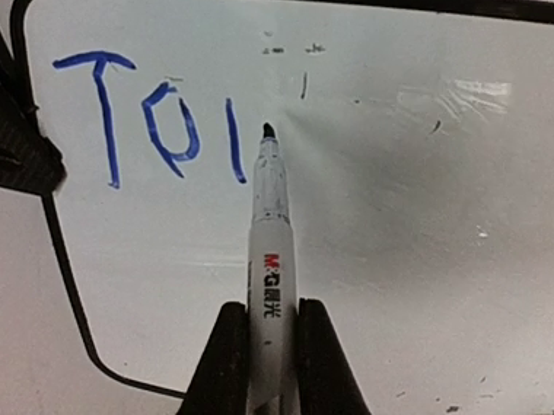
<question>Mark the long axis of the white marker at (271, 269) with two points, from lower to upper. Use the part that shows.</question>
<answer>(273, 414) and (269, 124)</answer>
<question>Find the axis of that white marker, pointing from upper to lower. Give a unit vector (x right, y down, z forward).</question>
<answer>[0.02, 0.72, -0.69]</answer>
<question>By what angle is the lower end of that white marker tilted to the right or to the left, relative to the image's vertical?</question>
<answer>1° right.</answer>
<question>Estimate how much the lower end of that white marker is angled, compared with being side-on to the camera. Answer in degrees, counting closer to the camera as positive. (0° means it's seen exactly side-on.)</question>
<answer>41</answer>
